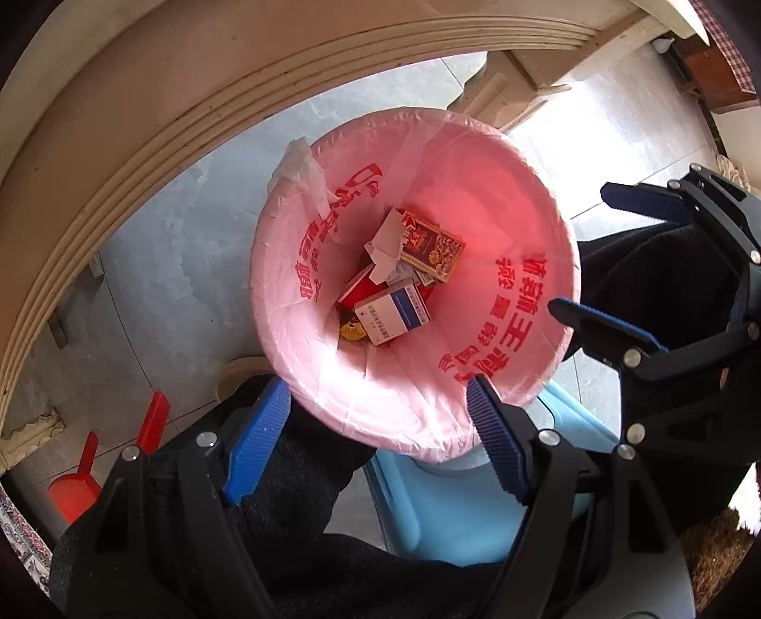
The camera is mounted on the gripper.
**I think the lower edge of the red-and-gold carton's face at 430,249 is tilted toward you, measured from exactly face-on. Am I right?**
yep

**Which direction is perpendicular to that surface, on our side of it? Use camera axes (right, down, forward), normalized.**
[0.03, -0.10, -0.99]

